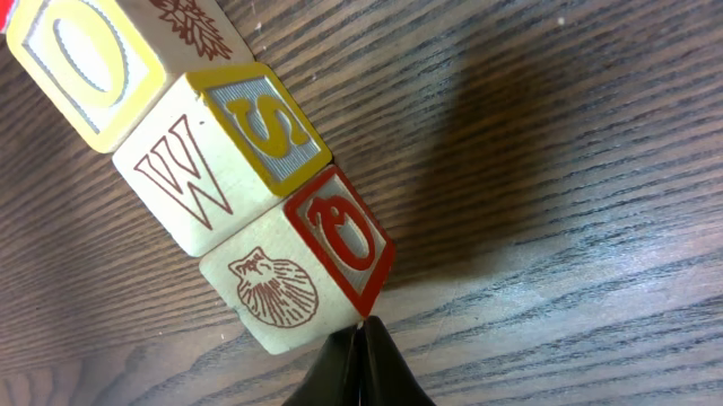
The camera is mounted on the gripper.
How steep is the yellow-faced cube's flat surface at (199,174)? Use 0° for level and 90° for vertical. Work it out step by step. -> Normal (right, down, forward): x=-0.24, y=0.39, z=-0.89
Up: x=-0.29, y=0.38, z=-0.88
Result: 3°.
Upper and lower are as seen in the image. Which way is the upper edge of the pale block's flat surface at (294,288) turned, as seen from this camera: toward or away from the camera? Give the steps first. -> Normal (right, down, forward): x=-0.28, y=0.36, z=-0.89
Result: Toward.
